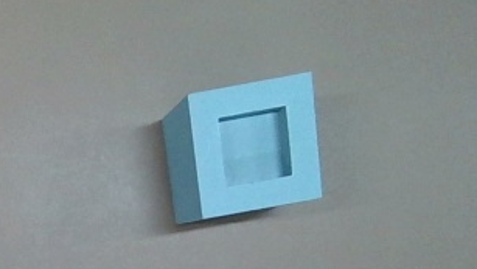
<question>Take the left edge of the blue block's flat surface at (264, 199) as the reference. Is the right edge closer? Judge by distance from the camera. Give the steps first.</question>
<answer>Normal (right, down, forward): (0.31, -0.17, -0.94)
Result: no</answer>
